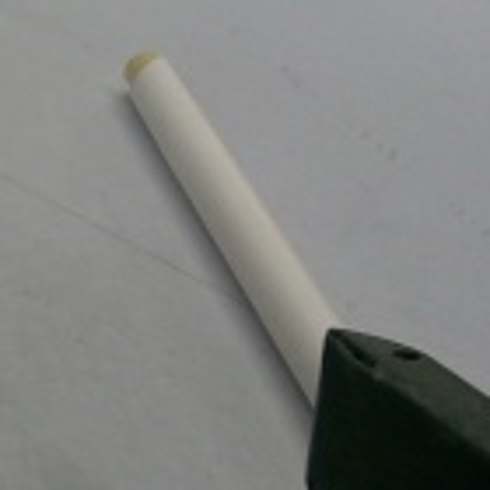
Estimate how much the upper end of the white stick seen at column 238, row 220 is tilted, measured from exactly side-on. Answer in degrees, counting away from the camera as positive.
36
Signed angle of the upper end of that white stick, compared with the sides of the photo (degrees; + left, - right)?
32
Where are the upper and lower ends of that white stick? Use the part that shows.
column 135, row 56 and column 340, row 387
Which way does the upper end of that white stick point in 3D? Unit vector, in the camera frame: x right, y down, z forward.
(-0.44, -0.73, 0.53)
